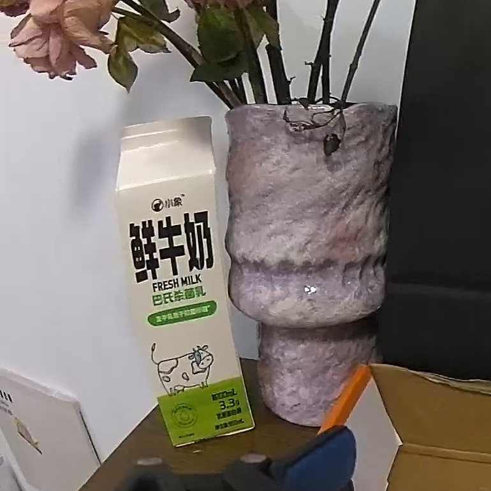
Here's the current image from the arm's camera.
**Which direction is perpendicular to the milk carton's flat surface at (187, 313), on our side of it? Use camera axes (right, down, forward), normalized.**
x=0.12, y=0.23, z=-0.97

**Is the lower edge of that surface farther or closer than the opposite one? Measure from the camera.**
Farther.

